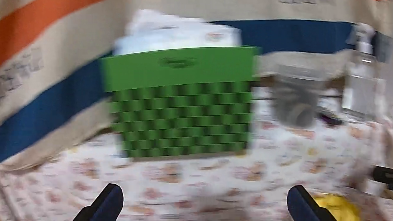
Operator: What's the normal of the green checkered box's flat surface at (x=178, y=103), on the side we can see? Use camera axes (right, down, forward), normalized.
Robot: (0.06, 0.36, -0.93)
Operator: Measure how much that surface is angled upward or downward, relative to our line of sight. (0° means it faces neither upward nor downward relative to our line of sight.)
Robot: 19 deg downward
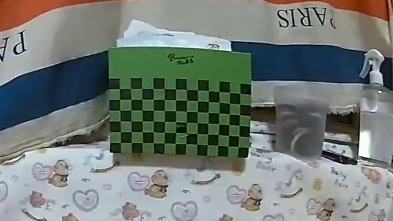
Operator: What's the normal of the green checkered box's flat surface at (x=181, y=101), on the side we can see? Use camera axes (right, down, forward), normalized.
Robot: (0.14, 0.02, -0.99)
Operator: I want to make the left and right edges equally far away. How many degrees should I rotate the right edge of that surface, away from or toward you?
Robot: turn it 5 deg toward me
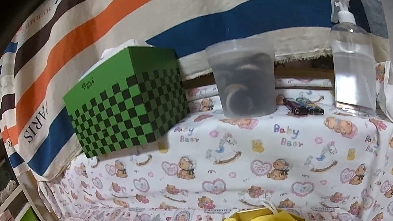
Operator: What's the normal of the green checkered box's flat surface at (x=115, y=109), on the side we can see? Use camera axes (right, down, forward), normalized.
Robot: (-0.29, 0.26, -0.92)
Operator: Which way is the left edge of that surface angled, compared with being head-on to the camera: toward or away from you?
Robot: away from me
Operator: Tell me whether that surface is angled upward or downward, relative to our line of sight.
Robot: downward
